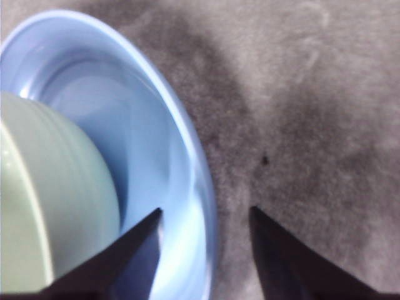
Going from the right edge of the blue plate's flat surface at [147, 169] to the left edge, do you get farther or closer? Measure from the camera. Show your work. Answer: Normal (right, down, forward): [-0.56, 0.15, -0.82]
Result: farther
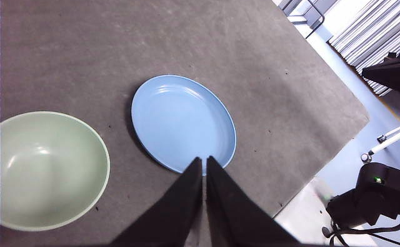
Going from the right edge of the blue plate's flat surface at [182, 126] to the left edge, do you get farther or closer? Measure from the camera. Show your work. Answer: Normal (right, down, forward): [0.48, -0.54, -0.69]
Result: closer
